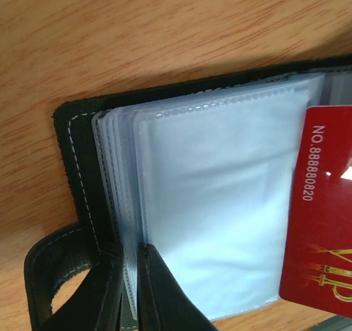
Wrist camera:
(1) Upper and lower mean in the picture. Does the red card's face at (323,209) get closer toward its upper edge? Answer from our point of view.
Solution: Yes
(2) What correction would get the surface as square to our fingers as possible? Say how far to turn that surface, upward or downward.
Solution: Turn it 5 degrees upward
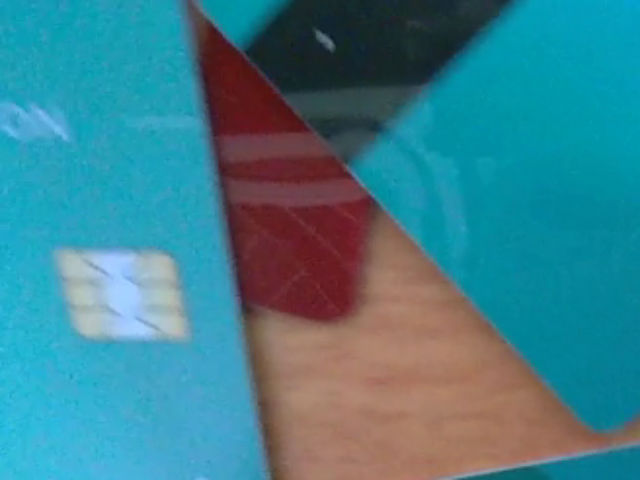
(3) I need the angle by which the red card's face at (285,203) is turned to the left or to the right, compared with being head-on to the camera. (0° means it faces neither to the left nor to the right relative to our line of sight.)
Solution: 21 degrees to the left
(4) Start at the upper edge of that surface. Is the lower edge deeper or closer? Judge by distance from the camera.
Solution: Deeper
